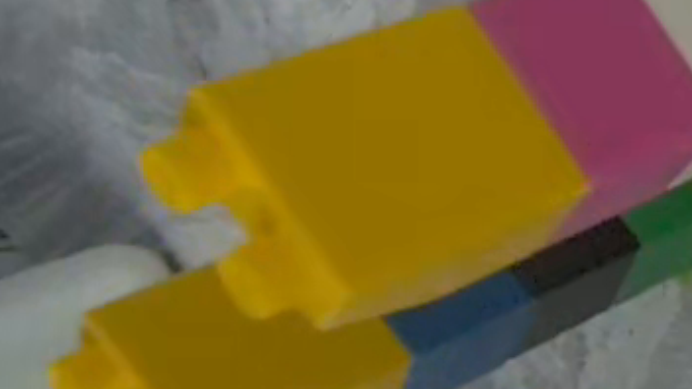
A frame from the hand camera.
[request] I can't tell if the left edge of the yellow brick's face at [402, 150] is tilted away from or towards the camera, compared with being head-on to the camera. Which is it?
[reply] towards the camera
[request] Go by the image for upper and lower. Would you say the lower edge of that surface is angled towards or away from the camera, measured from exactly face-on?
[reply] towards the camera
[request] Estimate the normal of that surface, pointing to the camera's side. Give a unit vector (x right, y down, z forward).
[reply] (0.13, -0.28, -0.95)
